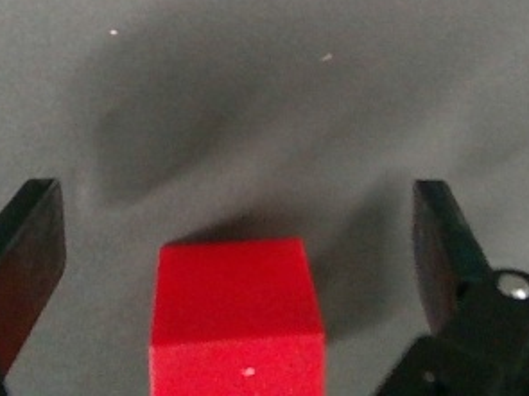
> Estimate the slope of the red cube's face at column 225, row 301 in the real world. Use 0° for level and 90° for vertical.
88 degrees
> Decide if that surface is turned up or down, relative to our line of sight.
Up
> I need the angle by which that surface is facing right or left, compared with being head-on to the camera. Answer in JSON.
{"direction": "left", "degrees": 6}
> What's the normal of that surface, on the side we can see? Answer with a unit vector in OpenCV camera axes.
x=-0.04, y=-0.90, z=-0.44
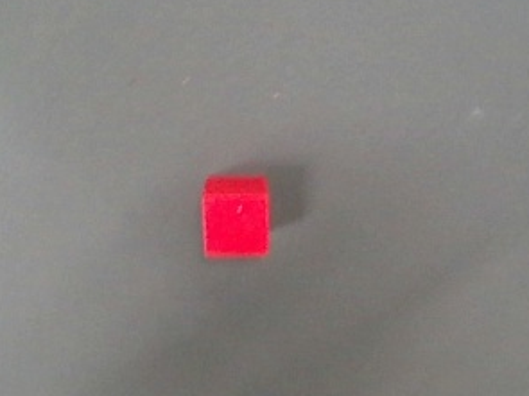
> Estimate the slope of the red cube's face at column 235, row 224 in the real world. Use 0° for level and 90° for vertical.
3 degrees
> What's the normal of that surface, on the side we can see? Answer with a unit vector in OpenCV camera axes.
x=0.06, y=0.25, z=-0.97
